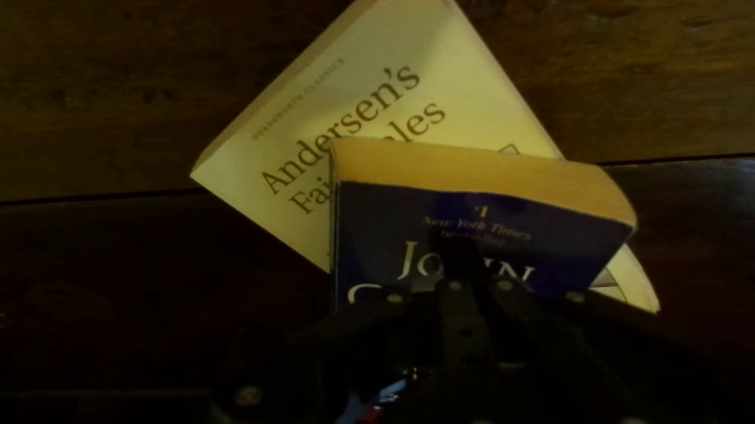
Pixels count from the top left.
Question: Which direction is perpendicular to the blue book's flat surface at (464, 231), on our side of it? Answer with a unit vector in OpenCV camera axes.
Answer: [-0.09, 0.62, -0.78]

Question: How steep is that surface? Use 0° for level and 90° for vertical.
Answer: 2 degrees

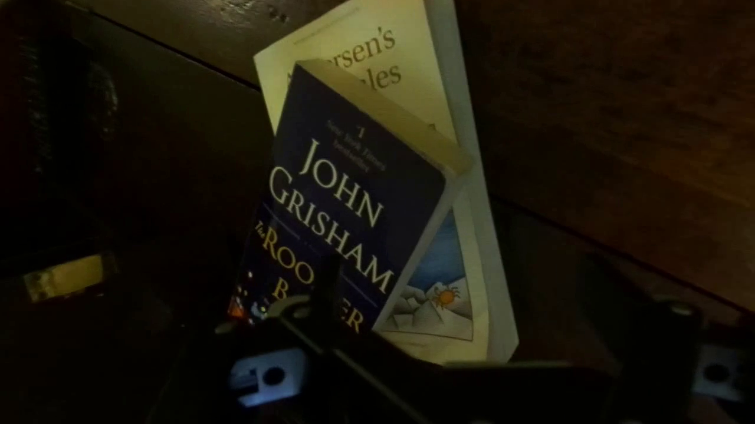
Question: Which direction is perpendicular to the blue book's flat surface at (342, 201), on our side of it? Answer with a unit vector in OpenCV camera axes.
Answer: [-0.59, 0.22, -0.78]

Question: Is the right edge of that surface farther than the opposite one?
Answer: no

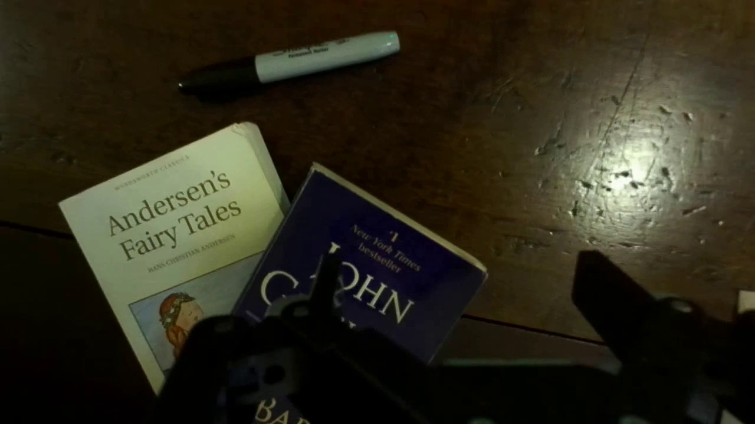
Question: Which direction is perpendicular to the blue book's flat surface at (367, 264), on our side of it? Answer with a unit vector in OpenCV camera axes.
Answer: [-0.10, 0.13, -0.99]

